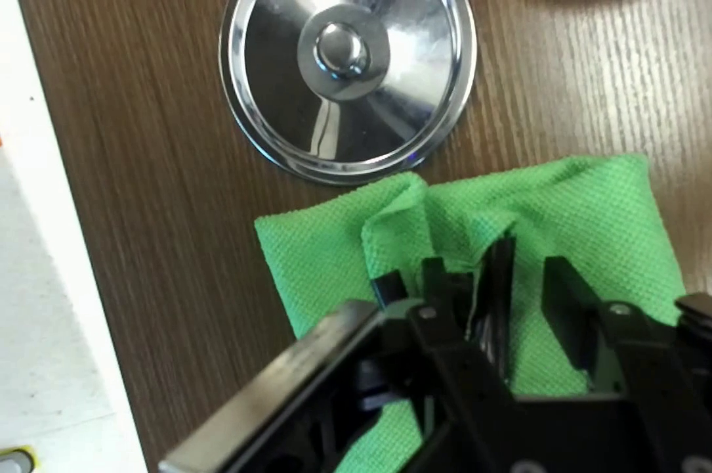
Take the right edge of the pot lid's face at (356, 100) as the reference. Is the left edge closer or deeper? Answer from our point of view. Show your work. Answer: Normal (right, down, forward): [-0.25, 0.14, -0.96]
Result: deeper
